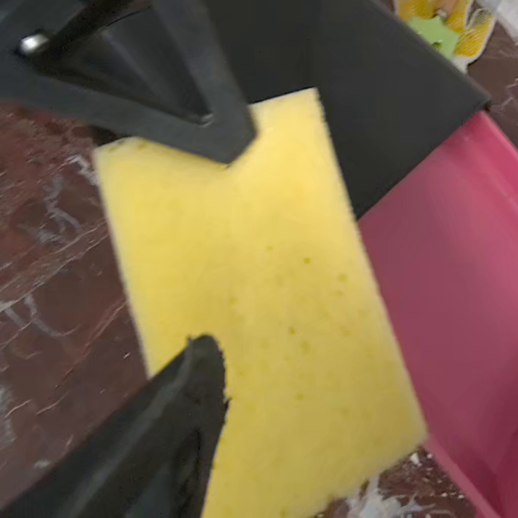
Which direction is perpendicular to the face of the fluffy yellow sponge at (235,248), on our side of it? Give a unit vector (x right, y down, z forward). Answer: x=-0.05, y=-0.08, z=-1.00
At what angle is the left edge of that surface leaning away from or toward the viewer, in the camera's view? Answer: away by 5 degrees
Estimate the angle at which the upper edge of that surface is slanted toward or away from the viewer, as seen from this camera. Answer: away by 6 degrees
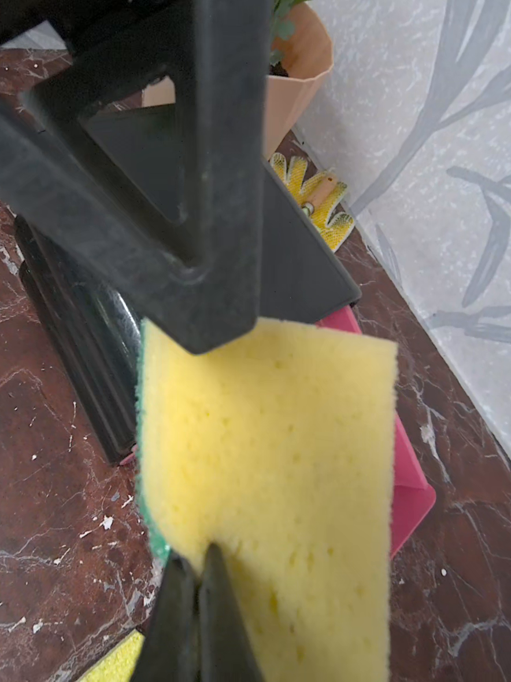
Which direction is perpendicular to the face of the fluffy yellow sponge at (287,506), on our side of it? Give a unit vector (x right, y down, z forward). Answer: x=0.46, y=-0.06, z=-0.89
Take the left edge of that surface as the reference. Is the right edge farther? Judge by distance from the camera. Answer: yes
